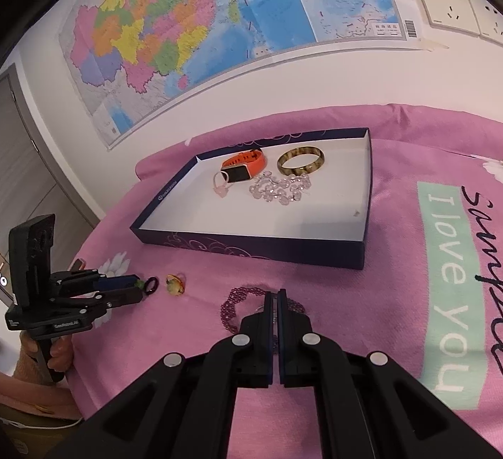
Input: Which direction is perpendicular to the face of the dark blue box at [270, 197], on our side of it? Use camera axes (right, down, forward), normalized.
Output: (-0.39, -0.65, -0.65)
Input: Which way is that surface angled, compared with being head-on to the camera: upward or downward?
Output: Up
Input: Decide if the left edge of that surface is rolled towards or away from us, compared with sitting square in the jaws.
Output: Away
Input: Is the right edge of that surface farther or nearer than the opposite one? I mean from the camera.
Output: Nearer
